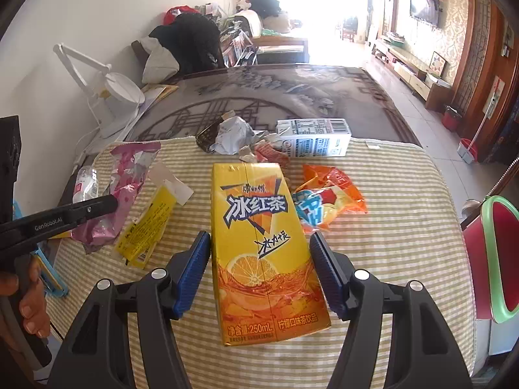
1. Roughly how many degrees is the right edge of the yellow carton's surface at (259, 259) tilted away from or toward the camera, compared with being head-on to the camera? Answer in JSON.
{"direction": "away", "degrees": 7}
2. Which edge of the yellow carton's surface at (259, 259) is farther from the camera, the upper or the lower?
Upper.
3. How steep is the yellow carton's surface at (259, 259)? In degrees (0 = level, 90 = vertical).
13°.
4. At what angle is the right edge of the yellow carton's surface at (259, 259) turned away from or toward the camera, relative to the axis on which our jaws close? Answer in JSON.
{"direction": "away", "degrees": 6}
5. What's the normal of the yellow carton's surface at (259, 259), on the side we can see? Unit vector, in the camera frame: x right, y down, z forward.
x=0.11, y=-0.61, z=-0.78
